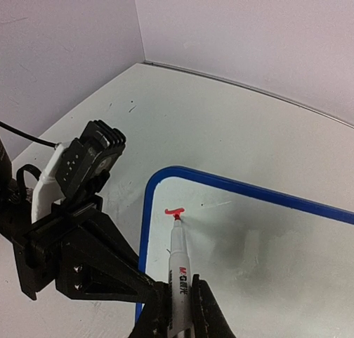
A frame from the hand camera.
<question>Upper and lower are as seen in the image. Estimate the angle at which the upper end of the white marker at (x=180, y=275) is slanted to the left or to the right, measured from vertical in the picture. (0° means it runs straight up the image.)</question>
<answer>2° left</answer>
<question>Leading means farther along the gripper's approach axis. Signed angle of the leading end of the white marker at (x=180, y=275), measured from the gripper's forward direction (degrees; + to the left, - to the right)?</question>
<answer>1</answer>
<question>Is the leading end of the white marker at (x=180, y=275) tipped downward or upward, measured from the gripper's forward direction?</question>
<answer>down</answer>
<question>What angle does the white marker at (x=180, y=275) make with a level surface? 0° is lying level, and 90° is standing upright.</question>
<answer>32°</answer>
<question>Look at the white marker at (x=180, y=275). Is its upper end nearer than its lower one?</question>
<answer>no</answer>
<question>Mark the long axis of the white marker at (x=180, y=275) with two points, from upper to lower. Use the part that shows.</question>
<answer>(x=178, y=213) and (x=182, y=337)</answer>
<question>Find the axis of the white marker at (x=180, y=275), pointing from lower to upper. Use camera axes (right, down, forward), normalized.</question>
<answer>x=-0.01, y=-0.30, z=0.96</answer>
